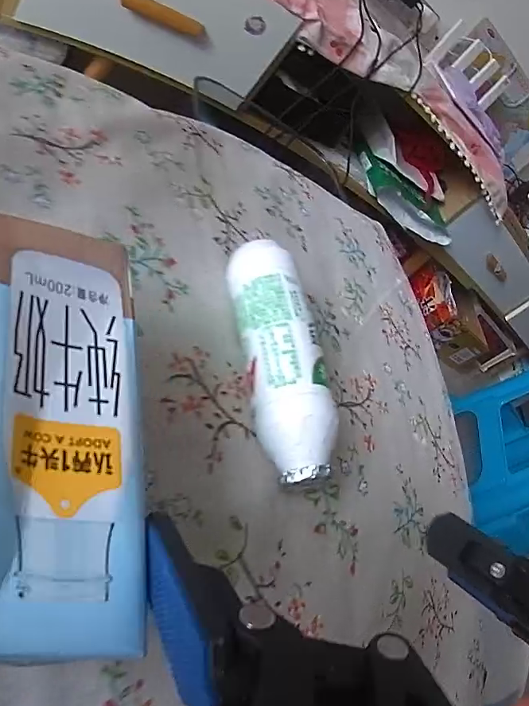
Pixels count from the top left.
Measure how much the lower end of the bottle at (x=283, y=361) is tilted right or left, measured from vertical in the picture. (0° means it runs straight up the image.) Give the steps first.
Ends: lower (x=304, y=484); upper (x=252, y=241)
Result: 12° right
